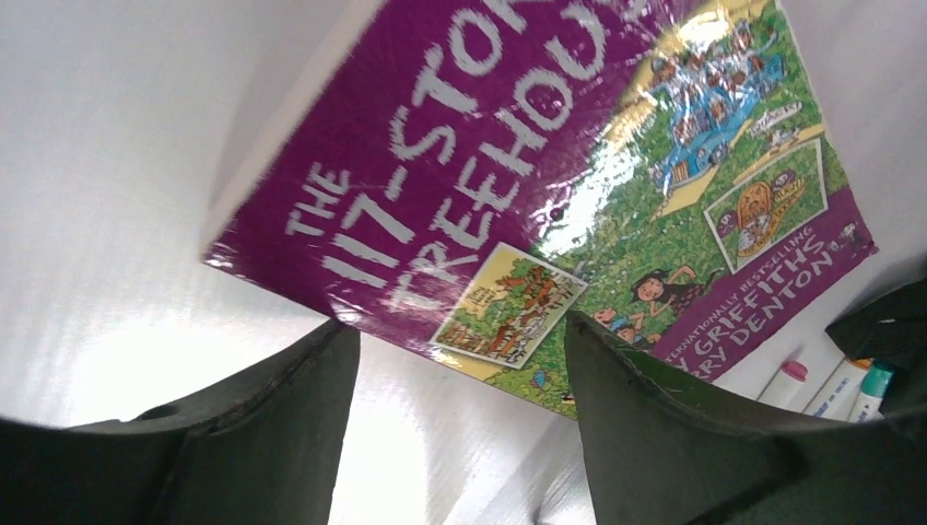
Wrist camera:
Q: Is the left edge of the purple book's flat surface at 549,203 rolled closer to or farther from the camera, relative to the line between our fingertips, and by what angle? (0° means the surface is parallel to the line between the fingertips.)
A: 17° closer
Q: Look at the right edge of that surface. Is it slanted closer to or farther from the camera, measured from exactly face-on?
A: farther
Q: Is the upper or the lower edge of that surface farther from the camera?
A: lower
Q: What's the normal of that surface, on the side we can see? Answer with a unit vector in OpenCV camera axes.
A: [0.29, 0.48, -0.83]
